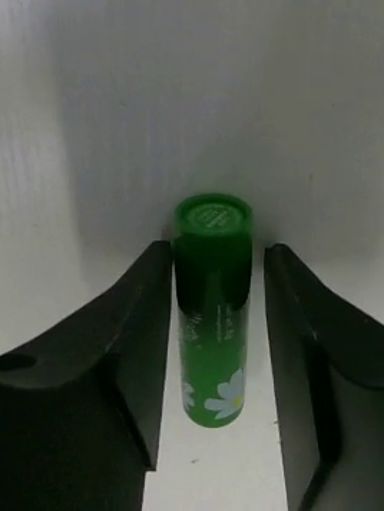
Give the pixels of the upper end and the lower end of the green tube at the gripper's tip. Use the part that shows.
(x=213, y=193) and (x=212, y=427)
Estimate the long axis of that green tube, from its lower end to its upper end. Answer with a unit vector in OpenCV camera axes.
x=-0.02, y=-0.81, z=-0.59
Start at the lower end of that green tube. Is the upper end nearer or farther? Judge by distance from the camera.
nearer
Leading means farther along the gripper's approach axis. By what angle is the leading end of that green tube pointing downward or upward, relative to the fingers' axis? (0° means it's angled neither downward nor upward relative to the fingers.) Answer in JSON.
{"direction": "up", "degrees": 69}
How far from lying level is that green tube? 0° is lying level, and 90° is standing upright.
0 degrees
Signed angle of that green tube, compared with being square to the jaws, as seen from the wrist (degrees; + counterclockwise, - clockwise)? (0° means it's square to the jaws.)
-1
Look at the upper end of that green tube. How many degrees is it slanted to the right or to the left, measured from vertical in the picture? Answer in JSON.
{"direction": "none", "degrees": 0}
